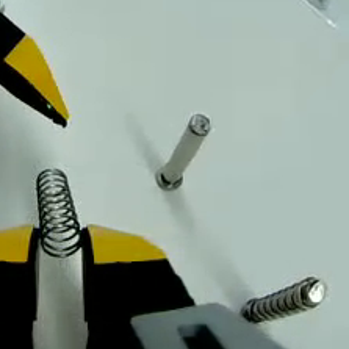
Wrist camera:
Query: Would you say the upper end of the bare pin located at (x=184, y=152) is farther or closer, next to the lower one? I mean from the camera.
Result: Closer
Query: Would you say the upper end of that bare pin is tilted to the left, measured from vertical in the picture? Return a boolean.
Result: False
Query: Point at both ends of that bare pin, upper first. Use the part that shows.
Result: (x=205, y=115) and (x=162, y=188)
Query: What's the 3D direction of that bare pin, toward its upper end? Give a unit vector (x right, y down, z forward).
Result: (0.29, -0.48, -0.83)
